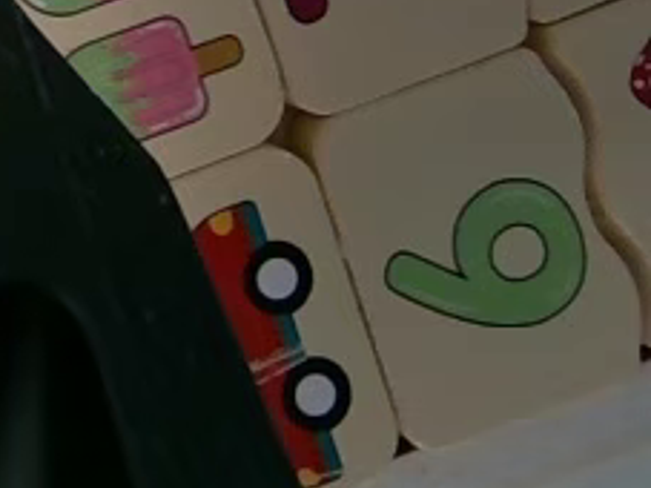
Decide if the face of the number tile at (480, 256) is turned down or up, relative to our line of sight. Down
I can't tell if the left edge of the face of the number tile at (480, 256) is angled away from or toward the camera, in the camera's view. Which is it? Toward
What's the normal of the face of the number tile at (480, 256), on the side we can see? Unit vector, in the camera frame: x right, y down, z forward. x=0.52, y=0.29, z=-0.80
